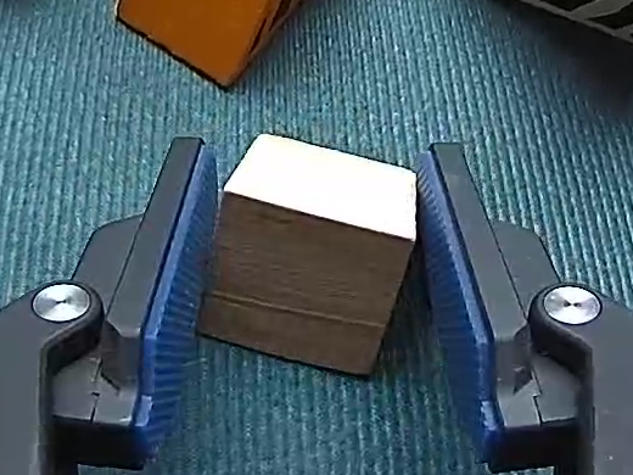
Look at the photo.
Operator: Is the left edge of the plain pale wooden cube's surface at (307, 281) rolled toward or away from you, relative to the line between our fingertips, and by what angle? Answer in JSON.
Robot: {"direction": "away", "degrees": 10}
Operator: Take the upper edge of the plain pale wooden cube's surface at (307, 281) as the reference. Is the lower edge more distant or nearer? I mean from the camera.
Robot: More distant.
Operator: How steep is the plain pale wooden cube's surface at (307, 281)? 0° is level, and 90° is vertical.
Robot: 50 degrees.
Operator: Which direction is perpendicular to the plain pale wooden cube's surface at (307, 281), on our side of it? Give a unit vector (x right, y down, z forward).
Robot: [-0.15, 0.48, -0.87]
